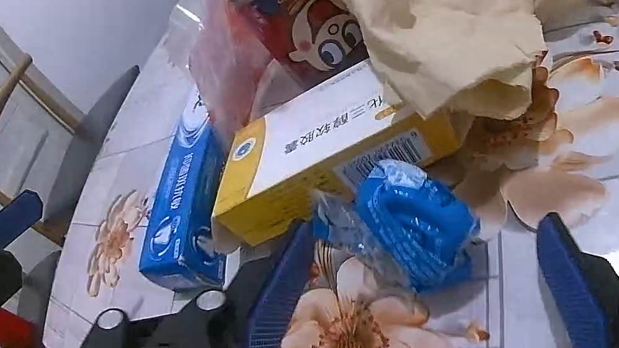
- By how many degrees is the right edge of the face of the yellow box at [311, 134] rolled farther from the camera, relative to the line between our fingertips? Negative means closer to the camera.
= -24
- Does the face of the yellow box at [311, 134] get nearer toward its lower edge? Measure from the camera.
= yes
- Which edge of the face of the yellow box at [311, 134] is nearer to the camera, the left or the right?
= the right edge
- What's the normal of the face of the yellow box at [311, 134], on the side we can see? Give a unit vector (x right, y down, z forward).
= (-0.57, -0.62, -0.54)
